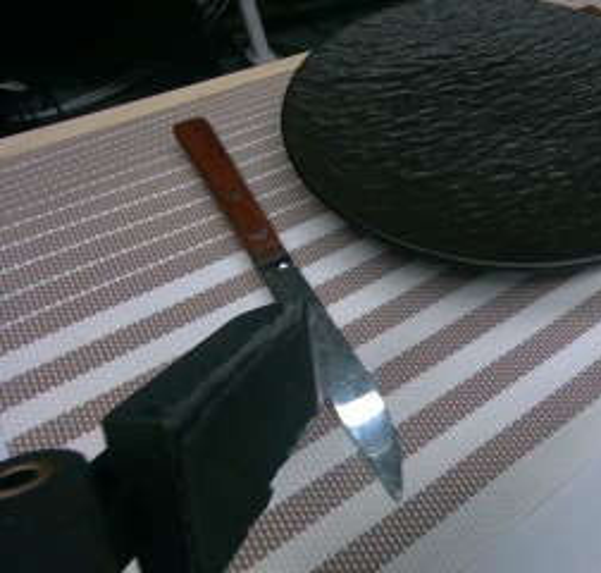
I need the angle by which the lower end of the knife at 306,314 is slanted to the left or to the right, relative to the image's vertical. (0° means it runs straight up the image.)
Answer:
right by 32°
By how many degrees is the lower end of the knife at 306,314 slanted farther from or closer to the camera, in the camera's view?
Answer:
closer by 39°
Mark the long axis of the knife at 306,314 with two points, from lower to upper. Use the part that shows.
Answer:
413,487 and 187,120
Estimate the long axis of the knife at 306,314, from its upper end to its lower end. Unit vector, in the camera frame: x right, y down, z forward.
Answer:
x=0.41, y=0.70, z=-0.59
